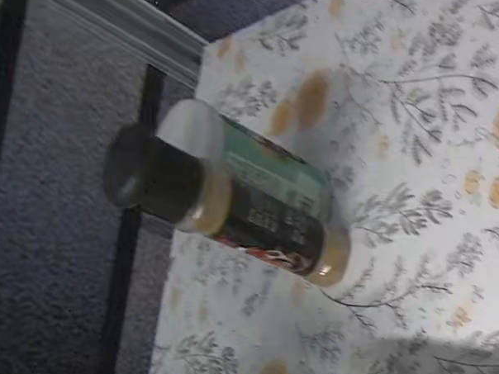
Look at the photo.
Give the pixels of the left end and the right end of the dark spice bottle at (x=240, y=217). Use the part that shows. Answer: (x=106, y=157) and (x=346, y=264)
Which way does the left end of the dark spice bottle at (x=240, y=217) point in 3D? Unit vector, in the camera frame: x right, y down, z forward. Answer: x=-0.87, y=-0.36, z=-0.34
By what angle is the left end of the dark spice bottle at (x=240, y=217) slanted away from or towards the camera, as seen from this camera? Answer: 20 degrees towards the camera
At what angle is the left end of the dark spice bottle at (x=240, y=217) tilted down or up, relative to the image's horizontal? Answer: 24 degrees up
